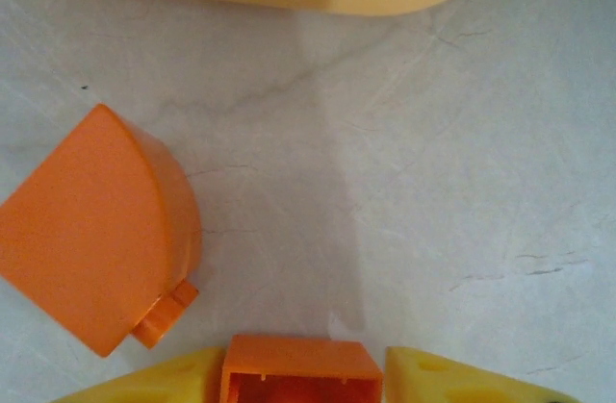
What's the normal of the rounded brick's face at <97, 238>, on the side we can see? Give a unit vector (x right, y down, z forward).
[0.16, 0.01, -0.99]
